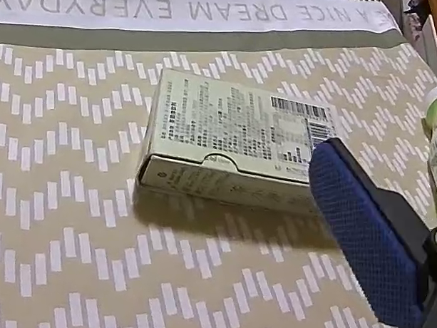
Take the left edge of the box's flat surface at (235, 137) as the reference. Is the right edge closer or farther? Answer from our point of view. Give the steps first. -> Normal (right, down, forward): [0.32, -0.60, -0.73]
Result: farther
